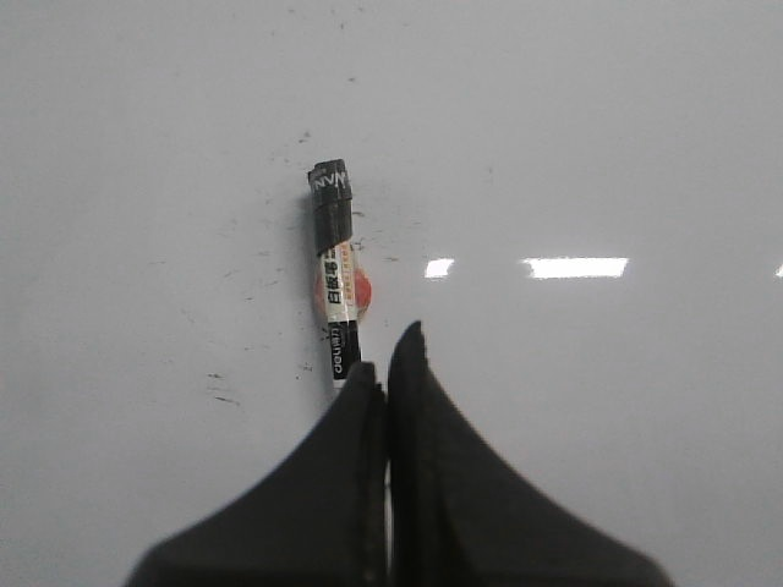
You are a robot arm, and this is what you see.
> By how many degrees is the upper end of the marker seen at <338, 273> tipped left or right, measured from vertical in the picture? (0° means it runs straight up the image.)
Left by 4°
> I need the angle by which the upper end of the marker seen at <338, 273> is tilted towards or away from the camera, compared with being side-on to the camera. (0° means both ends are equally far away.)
Towards the camera by 1°
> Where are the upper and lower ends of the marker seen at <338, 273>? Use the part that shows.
<329, 159> and <346, 387>
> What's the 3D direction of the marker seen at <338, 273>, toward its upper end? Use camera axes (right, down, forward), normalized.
x=-0.07, y=-1.00, z=-0.05
